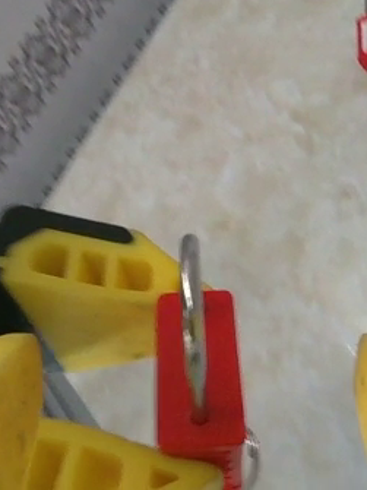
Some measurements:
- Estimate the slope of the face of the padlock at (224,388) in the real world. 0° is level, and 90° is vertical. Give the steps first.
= Normal (right, down, forward): x=0.00, y=-0.58, z=-0.82
Up: x=-0.65, y=-0.35, z=-0.68
Result: 41°.
